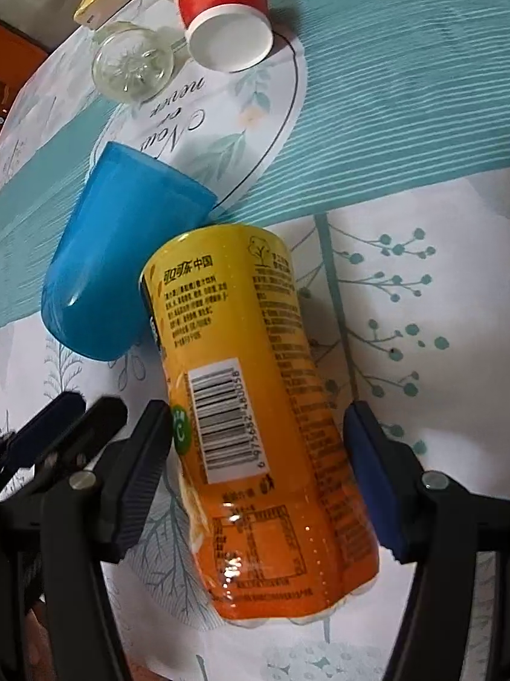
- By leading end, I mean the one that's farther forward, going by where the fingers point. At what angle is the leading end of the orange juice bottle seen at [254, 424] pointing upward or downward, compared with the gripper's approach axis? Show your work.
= Ends: upper [211, 226]; lower [303, 617]
Axis, lower to upper (right, down, forward): (-0.22, -0.92, 0.32)
Fingers: (0.01, -0.33, 0.94)
Result: 52 degrees upward.
